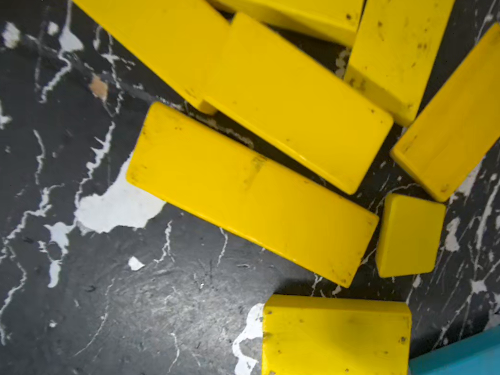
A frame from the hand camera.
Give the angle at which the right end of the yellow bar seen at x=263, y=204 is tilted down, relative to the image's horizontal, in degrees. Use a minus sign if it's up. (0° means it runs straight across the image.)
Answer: 27
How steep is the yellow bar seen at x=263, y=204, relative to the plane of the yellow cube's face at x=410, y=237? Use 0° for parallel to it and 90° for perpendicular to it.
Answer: 40°
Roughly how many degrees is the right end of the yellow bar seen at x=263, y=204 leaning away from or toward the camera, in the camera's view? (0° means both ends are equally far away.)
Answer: toward by 14°
